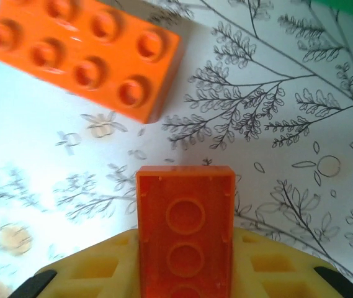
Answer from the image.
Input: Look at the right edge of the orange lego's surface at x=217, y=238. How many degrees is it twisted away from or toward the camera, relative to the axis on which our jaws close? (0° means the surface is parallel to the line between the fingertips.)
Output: toward by 1 degree
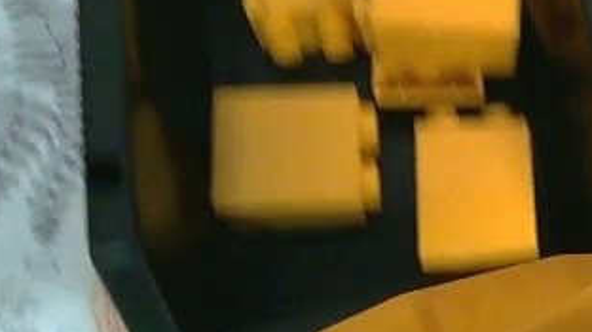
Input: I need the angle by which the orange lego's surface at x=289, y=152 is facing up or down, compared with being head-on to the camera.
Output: up by 12 degrees
